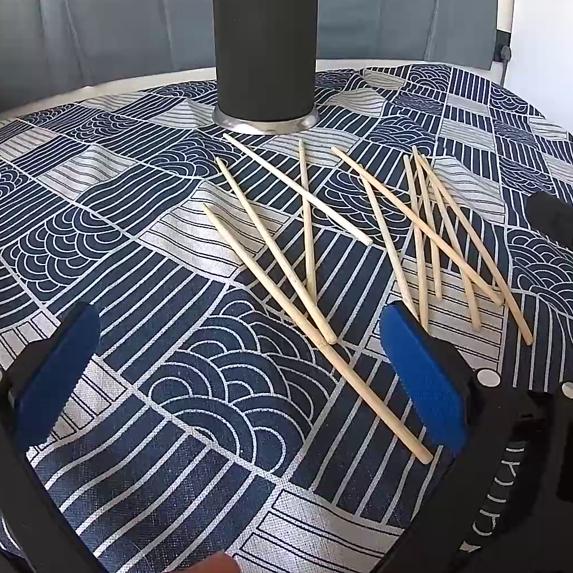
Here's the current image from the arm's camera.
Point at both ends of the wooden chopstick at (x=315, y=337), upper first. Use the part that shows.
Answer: (x=201, y=205) and (x=430, y=462)
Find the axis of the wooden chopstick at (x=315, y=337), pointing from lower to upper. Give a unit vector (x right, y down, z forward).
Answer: (-0.58, -0.64, 0.50)
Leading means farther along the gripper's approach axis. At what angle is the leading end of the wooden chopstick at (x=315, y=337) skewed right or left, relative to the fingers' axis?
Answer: Left by 31°
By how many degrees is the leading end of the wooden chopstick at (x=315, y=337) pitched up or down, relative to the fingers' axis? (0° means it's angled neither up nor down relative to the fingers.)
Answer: Up by 20°
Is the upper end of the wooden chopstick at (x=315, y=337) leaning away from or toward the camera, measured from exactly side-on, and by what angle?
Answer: Away by 27°
